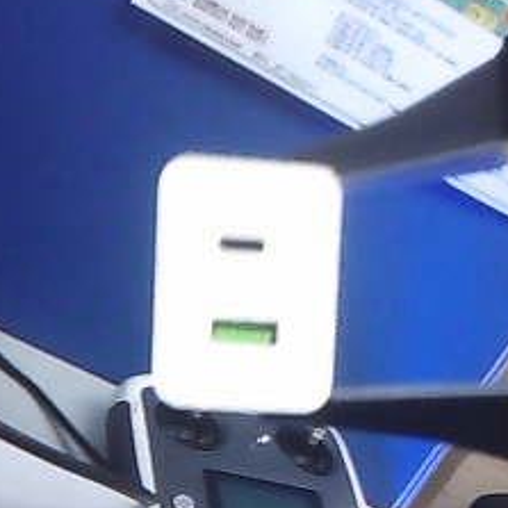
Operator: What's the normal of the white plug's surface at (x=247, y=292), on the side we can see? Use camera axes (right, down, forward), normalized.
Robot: x=0.05, y=-0.13, z=-0.99
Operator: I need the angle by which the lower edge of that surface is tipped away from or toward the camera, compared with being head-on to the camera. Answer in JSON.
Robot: {"direction": "toward", "degrees": 6}
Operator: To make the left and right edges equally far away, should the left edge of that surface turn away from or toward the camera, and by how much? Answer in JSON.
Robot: {"turn": "away", "degrees": 3}
